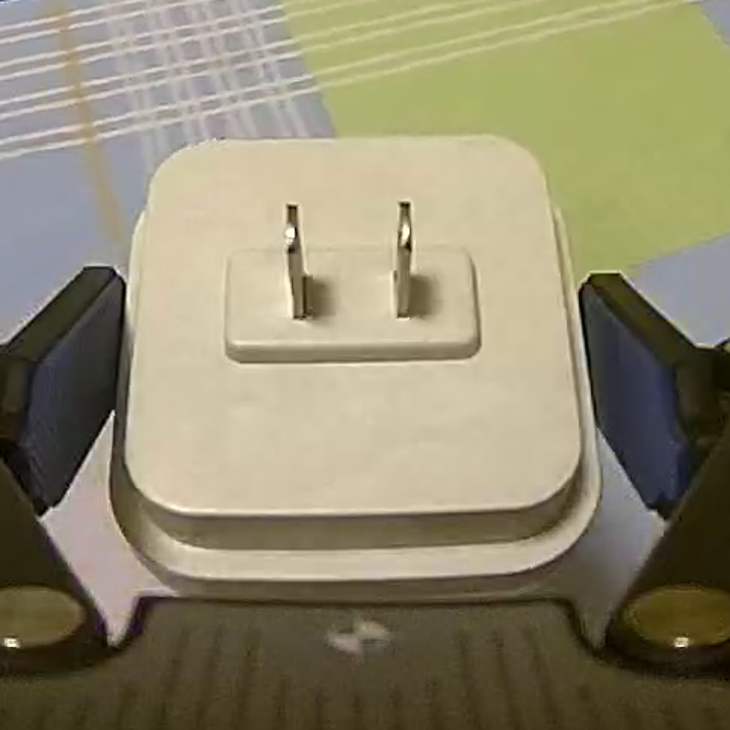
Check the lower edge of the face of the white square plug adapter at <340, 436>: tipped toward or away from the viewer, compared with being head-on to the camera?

toward

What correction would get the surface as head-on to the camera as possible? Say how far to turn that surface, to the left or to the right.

turn it right by 2 deg

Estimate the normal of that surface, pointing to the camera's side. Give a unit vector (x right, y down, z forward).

x=-0.02, y=-0.46, z=-0.89

